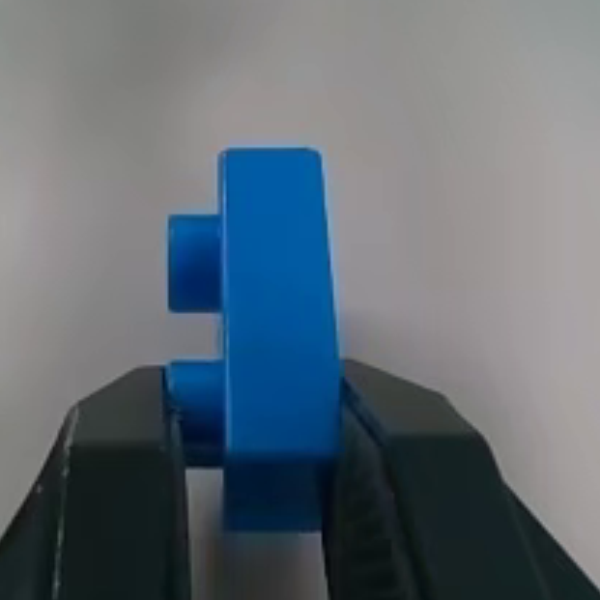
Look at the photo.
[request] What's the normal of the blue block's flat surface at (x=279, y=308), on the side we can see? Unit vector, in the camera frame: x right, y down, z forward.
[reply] x=0.09, y=-0.46, z=-0.88
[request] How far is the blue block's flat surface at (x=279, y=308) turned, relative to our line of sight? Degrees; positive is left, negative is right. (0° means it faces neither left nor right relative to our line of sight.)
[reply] -5
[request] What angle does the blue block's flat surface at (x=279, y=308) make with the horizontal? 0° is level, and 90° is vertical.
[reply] 5 degrees
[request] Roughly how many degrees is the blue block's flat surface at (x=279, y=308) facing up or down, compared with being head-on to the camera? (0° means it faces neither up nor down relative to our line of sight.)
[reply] up by 27 degrees
